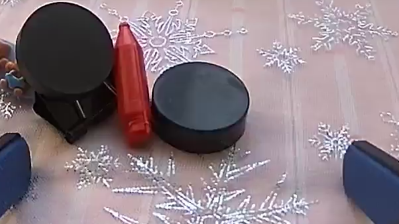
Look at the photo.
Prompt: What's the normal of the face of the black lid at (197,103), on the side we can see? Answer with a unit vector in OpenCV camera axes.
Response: x=0.09, y=-0.66, z=-0.75

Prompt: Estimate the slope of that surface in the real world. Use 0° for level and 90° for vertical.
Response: 4°

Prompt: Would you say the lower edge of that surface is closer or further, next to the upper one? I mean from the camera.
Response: closer

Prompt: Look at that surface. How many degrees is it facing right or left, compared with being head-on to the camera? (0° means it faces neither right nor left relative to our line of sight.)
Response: right by 7°

